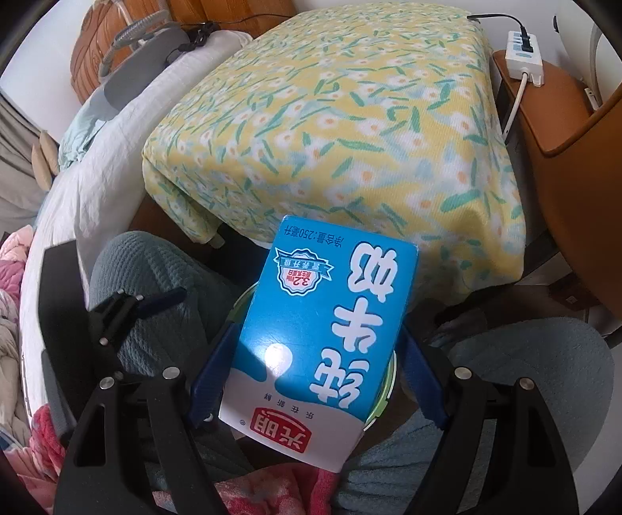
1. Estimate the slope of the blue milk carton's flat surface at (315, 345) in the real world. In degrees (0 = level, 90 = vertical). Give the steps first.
Normal (right, down, forward): x=-0.26, y=-0.27, z=-0.93
Up: x=-0.31, y=-0.36, z=-0.88
Result: 7°
